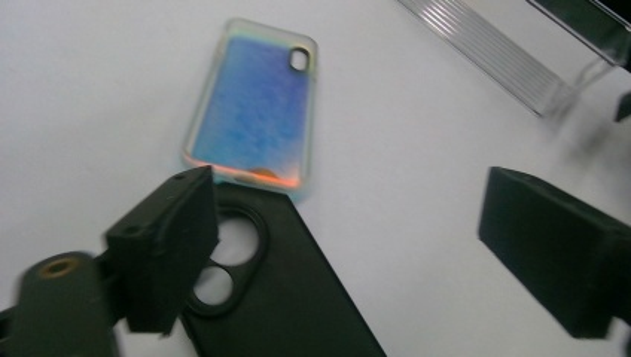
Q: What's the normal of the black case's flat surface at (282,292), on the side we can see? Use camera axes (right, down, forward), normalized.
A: [0.28, -0.46, -0.84]
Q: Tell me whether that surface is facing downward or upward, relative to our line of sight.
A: Upward.
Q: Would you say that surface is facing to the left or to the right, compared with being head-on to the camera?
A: To the right.
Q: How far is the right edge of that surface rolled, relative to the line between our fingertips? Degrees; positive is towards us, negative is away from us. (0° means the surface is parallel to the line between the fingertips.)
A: -16
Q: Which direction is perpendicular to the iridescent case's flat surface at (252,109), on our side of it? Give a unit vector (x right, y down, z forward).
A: [0.28, -0.47, -0.84]
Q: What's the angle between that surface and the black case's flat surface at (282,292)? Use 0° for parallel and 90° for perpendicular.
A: 1 degree.
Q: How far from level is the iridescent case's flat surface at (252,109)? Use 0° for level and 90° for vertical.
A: 1 degree.
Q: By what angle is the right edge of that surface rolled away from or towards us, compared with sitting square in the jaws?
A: Away from us by 16 degrees.
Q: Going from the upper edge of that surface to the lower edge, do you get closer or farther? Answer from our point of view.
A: Closer.
